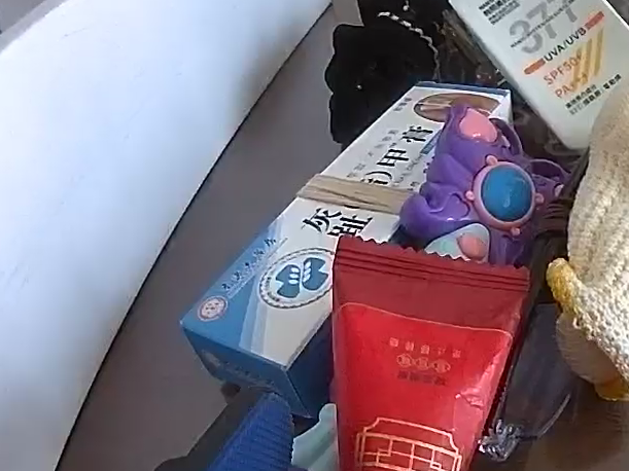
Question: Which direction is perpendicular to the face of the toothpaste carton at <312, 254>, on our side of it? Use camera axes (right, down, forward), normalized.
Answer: (-0.28, -0.76, -0.59)

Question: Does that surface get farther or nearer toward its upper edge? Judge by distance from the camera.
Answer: farther

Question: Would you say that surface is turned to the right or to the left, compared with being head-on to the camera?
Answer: to the left

